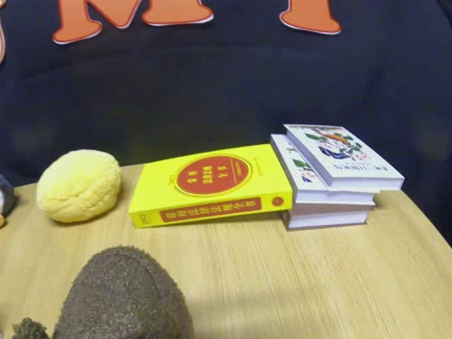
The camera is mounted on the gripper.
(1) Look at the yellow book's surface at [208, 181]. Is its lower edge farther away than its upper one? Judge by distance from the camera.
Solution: No.
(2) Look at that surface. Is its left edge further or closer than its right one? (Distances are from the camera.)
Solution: Further.
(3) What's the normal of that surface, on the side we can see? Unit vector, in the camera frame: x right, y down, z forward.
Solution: x=-0.16, y=-0.84, z=-0.52
